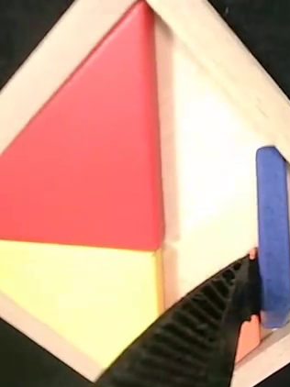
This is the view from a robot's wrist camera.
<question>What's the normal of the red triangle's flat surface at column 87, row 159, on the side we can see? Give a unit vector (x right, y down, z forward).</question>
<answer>[-0.32, 0.35, -0.88]</answer>
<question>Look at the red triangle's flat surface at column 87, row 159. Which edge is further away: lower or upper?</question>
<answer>lower</answer>
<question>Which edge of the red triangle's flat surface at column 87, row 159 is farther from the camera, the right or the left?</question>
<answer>left</answer>
